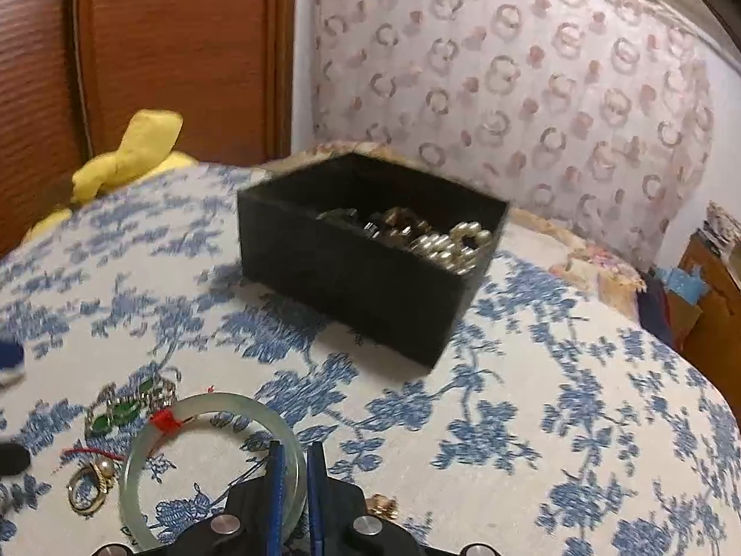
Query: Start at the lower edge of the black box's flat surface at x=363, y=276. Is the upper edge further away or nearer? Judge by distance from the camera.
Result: nearer
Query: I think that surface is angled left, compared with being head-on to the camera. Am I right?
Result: yes
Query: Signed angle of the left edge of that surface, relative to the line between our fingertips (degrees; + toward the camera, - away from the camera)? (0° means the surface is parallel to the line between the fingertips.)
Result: -38
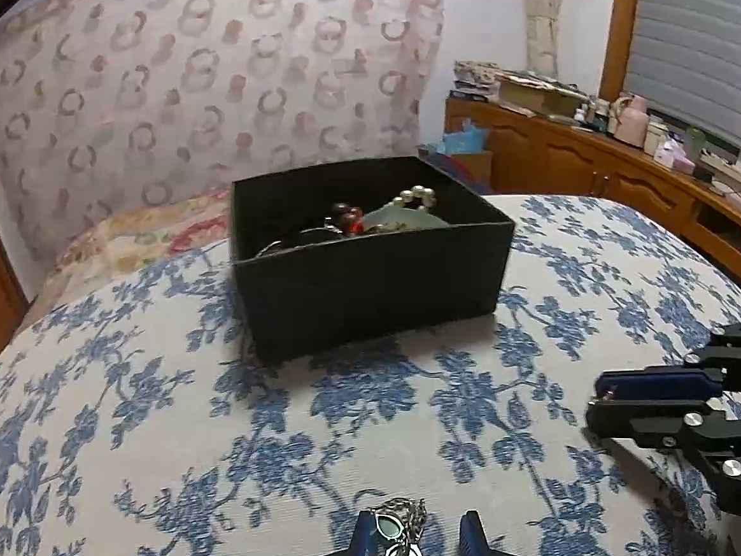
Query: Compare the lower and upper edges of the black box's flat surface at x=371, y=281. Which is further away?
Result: lower
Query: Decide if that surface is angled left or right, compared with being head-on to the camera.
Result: right
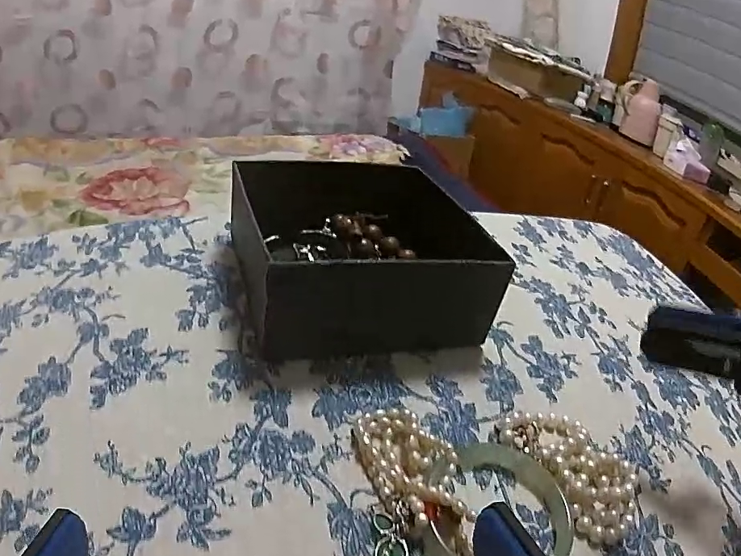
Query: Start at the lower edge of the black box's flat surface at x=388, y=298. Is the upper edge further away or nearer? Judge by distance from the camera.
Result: nearer
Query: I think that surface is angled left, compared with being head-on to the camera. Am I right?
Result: no
